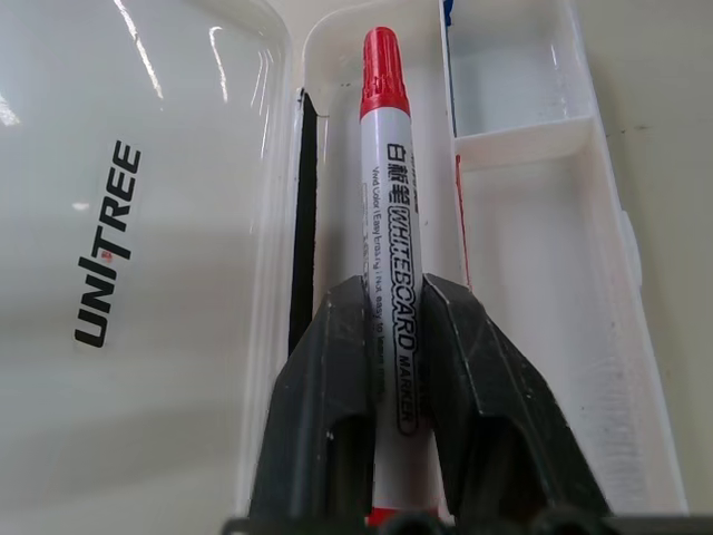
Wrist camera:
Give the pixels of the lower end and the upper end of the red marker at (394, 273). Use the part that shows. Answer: (406, 521) and (380, 27)
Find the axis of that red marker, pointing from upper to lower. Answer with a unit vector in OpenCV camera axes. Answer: x=0.02, y=0.92, z=-0.38
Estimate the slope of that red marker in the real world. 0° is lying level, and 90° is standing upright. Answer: 1 degree
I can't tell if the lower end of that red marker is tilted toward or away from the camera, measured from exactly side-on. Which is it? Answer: Toward
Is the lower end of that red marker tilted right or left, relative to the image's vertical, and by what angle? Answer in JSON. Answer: {"direction": "right", "degrees": 3}
